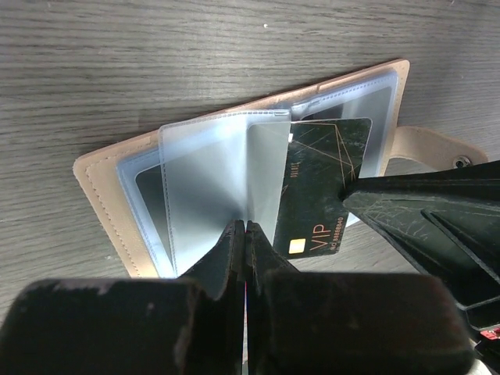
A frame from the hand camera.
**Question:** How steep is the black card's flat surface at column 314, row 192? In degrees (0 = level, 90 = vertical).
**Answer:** 16 degrees

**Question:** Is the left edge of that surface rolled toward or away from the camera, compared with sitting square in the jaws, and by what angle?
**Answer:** toward the camera by 11 degrees

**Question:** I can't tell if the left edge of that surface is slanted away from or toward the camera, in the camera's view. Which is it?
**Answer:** toward the camera

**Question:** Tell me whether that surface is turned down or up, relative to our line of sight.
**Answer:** down

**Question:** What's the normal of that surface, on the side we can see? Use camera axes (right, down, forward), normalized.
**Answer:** (0.21, 0.52, -0.83)

